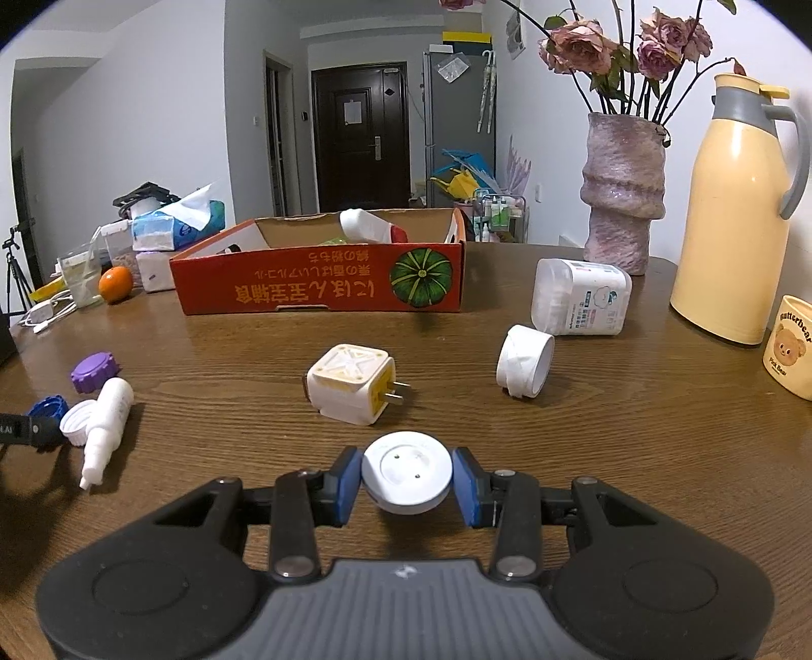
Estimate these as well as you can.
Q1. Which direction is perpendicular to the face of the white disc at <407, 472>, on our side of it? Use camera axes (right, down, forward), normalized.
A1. x=0.01, y=-0.79, z=-0.62

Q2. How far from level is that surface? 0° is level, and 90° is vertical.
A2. 11°

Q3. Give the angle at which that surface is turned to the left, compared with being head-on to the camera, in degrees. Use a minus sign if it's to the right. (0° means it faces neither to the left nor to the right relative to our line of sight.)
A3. -1

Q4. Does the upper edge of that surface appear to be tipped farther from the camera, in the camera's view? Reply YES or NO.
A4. YES

